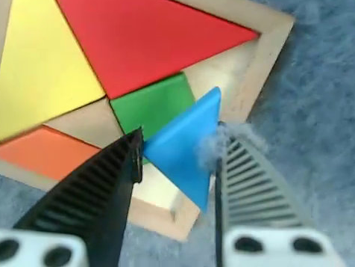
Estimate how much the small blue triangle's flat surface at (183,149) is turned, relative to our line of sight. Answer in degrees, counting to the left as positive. -11
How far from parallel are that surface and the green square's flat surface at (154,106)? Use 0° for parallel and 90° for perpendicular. 8 degrees.
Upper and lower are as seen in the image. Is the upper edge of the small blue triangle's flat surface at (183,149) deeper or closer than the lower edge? Closer.
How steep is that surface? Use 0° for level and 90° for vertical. 13 degrees.
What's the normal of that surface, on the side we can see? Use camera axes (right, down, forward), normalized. x=0.14, y=0.51, z=-0.85
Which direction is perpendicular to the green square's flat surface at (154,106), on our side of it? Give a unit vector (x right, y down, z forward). x=0.00, y=0.50, z=-0.87
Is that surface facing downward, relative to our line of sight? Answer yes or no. Yes.
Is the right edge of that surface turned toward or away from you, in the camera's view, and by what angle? Toward by 4 degrees.
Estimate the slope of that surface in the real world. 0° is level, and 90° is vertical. 5 degrees.
